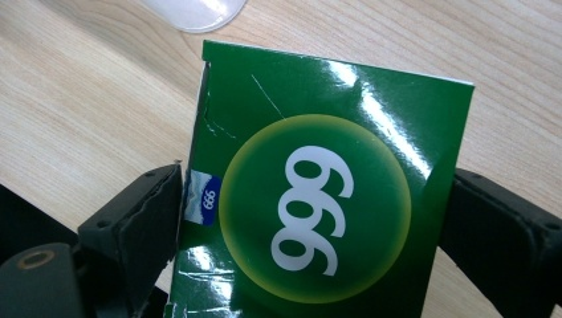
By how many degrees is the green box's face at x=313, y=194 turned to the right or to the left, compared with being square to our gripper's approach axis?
4° left.
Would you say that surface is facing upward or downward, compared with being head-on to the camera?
Down.
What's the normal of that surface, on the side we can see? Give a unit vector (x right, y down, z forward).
x=-0.06, y=0.10, z=-0.99
